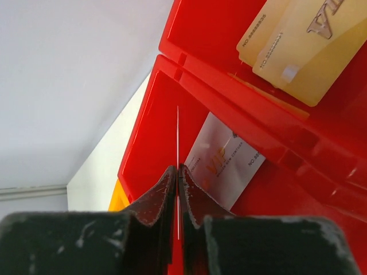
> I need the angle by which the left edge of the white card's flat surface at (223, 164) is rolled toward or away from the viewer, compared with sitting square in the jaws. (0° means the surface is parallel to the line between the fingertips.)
Away by 51 degrees
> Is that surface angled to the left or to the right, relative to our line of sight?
Left
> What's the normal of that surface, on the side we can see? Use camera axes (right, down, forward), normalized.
(-0.77, -0.06, -0.63)
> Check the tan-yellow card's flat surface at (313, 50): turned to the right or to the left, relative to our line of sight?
Left
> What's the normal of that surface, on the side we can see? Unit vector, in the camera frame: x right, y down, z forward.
(-0.77, -0.02, -0.63)
